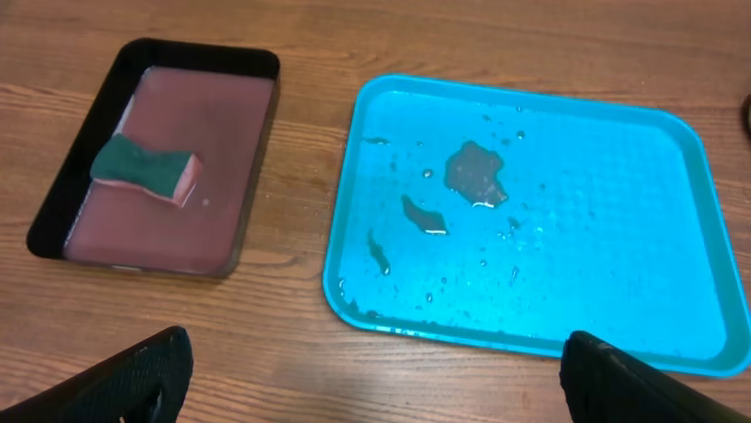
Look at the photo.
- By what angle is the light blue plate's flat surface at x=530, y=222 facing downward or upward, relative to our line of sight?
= 24° upward
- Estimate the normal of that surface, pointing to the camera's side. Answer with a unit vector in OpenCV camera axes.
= (0.05, -0.41, -0.91)
